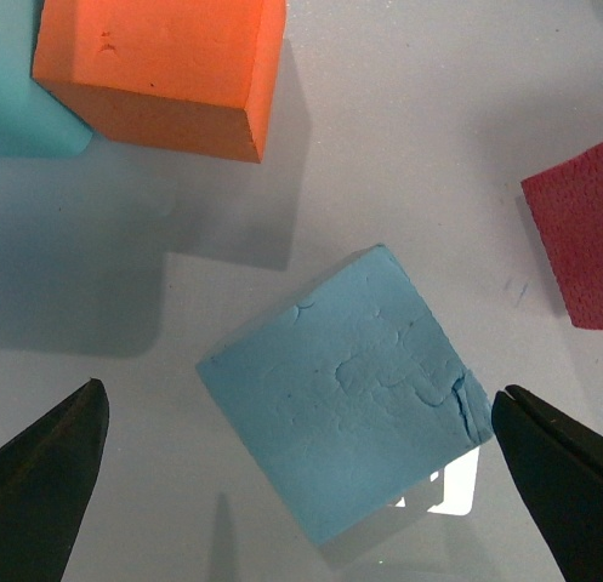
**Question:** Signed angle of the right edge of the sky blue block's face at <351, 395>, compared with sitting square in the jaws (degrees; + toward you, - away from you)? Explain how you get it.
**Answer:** Normal (right, down, forward): [0.03, -0.03, -1.00]
Line between the fingertips: [0.99, 0.02, 0.11]
Result: 5

